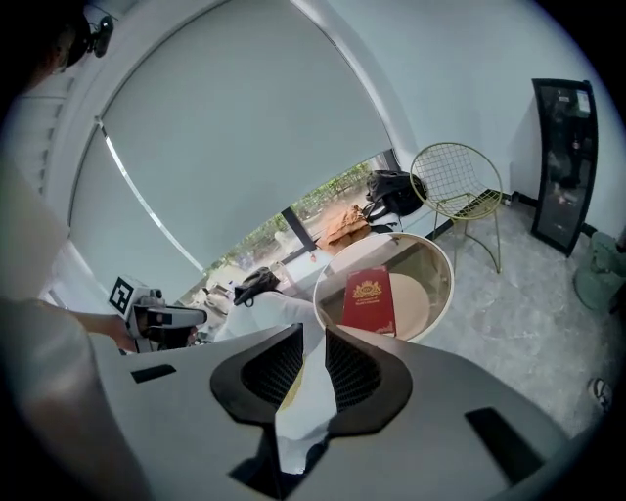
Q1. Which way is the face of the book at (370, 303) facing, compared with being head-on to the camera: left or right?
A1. left

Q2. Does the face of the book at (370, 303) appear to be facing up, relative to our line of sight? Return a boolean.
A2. true

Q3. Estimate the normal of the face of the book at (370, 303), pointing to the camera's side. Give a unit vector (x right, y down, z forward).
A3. [-0.52, -0.71, -0.47]

